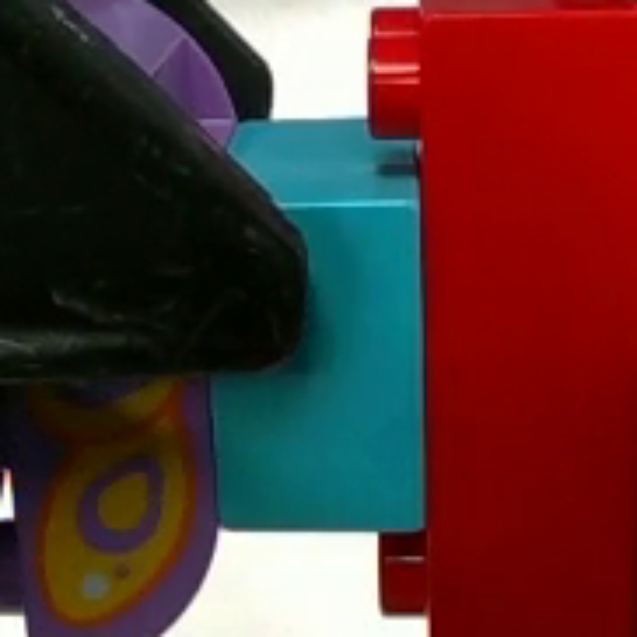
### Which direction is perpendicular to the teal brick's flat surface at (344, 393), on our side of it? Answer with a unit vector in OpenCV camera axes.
x=0.00, y=0.34, z=-0.94

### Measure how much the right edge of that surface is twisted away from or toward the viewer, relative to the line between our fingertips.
0°

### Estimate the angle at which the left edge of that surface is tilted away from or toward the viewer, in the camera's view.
1° toward

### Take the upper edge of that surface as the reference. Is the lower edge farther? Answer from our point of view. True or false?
true

